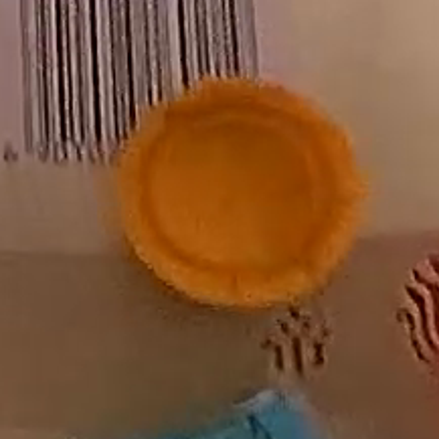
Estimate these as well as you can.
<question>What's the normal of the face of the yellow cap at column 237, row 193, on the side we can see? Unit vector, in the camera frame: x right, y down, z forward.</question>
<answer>[0.01, 0.19, -0.98]</answer>
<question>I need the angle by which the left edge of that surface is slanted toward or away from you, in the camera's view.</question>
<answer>1 degree toward</answer>
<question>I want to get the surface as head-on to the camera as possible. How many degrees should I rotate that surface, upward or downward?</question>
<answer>turn it 10 degrees up</answer>
